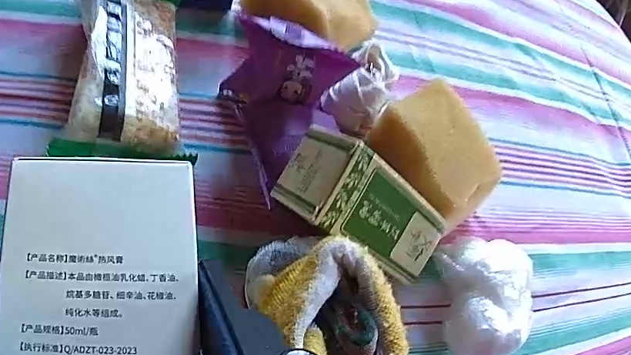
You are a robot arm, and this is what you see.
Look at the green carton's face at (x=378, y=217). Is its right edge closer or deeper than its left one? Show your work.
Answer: Normal (right, down, forward): [0.57, 0.27, -0.78]
Result: Deeper.
